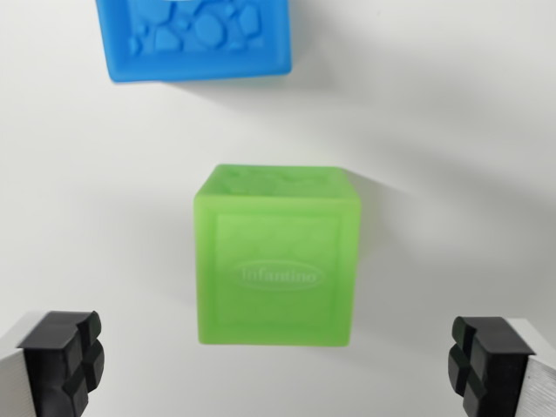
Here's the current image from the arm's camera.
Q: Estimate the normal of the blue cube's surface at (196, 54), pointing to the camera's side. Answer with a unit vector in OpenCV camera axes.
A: x=-0.02, y=0.28, z=-0.96
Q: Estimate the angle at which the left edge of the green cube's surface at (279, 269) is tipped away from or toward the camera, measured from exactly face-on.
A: 0 degrees
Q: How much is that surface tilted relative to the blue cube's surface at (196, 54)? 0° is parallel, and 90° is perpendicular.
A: 3 degrees
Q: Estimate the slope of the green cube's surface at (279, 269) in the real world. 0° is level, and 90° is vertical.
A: 3 degrees
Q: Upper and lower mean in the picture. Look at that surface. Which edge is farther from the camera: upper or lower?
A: the lower edge
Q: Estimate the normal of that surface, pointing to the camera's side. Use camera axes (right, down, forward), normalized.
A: x=-0.01, y=0.23, z=-0.97
